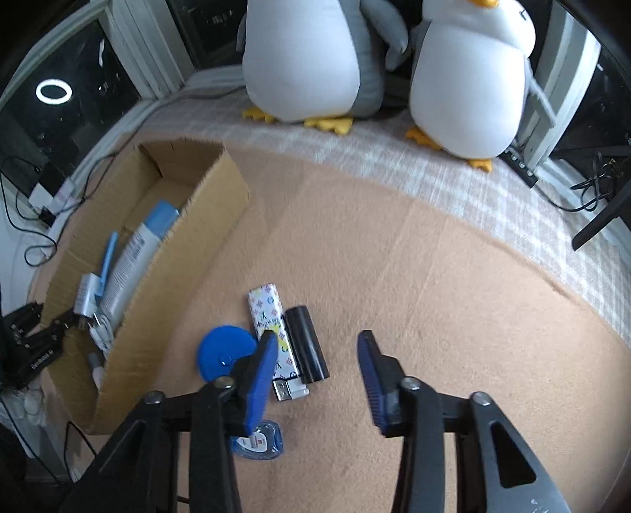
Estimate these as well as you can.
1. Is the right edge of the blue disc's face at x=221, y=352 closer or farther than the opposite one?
Closer
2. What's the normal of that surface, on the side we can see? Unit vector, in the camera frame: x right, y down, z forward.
(-0.11, -0.43, -0.90)
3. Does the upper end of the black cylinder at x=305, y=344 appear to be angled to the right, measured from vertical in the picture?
No
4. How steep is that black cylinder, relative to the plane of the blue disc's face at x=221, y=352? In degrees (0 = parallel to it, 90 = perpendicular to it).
4°
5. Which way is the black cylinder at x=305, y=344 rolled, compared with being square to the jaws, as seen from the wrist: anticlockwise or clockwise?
Anticlockwise
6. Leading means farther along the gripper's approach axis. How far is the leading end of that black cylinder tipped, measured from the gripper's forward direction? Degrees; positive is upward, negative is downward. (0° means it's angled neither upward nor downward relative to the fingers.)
55
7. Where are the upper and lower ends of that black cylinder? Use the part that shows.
x=294, y=306 and x=318, y=382
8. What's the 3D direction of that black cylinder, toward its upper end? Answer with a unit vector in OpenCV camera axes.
(-0.30, -0.87, 0.39)
